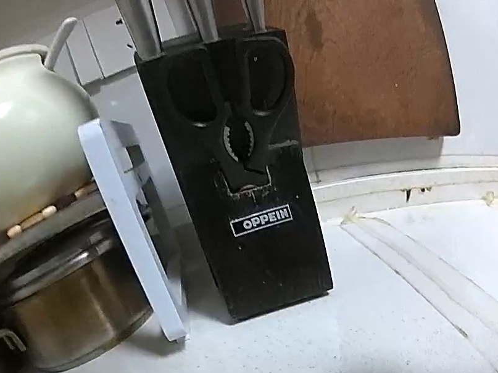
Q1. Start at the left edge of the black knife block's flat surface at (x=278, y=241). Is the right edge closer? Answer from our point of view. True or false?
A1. false

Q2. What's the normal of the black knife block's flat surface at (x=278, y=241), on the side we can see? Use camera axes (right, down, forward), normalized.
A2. (0.13, -0.01, -0.99)

